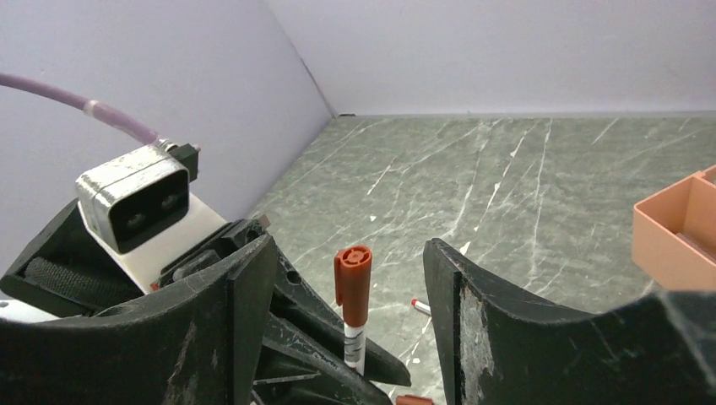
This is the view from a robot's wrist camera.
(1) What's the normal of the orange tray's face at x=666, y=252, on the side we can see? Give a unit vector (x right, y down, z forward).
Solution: (-0.87, 0.48, 0.10)
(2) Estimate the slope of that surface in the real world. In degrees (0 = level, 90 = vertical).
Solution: 89 degrees.
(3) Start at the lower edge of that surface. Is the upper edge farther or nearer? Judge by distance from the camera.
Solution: Nearer.
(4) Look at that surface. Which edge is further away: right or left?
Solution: Left.
